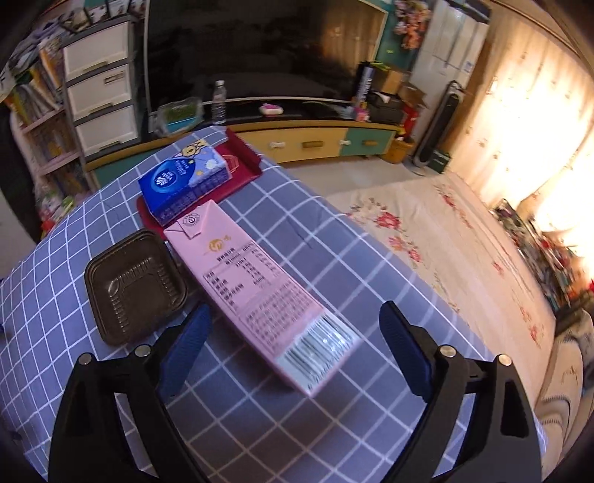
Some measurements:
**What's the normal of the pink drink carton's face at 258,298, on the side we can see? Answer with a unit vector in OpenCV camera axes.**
(0.10, -0.54, -0.83)

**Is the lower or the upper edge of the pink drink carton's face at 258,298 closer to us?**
the lower edge

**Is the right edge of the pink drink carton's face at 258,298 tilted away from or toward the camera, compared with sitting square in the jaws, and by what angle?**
away from the camera by 5°

